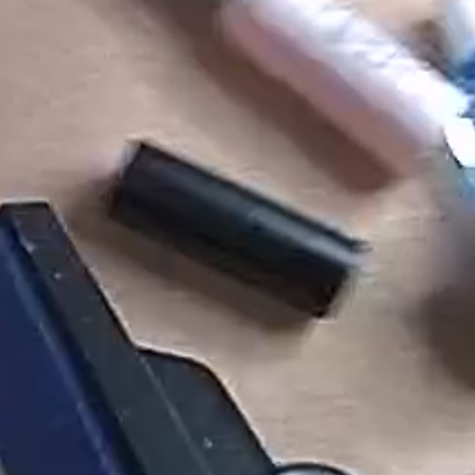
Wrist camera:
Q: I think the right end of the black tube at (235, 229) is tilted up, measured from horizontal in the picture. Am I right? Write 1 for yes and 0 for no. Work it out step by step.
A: Ends: right (352, 284); left (118, 174)
Result: 0
